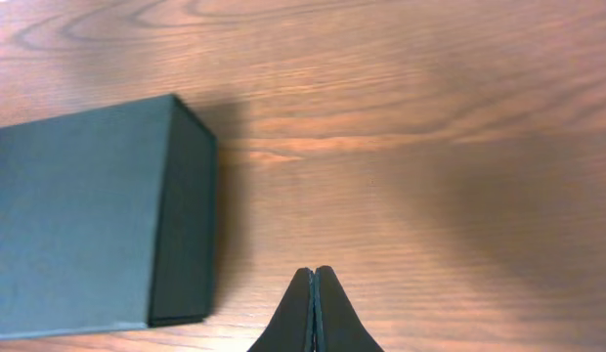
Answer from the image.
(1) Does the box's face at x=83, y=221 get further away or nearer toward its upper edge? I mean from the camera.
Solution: further away
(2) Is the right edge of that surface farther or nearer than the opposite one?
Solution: nearer
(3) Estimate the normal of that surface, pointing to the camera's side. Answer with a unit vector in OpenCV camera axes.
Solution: [-0.20, -0.37, -0.91]
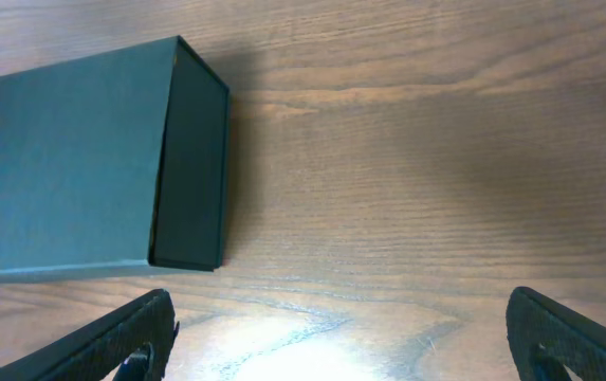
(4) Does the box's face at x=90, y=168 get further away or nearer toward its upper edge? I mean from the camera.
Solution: further away
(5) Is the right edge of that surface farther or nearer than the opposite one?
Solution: nearer
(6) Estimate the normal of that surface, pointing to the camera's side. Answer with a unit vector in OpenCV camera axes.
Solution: [-0.31, -0.28, -0.91]
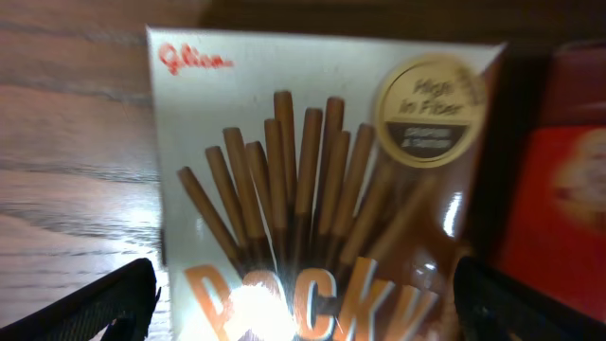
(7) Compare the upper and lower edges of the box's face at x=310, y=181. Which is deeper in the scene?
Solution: lower
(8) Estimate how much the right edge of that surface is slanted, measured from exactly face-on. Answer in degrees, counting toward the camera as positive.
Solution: -3
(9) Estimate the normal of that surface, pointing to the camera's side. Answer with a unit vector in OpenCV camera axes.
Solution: [0.03, 0.23, -0.97]
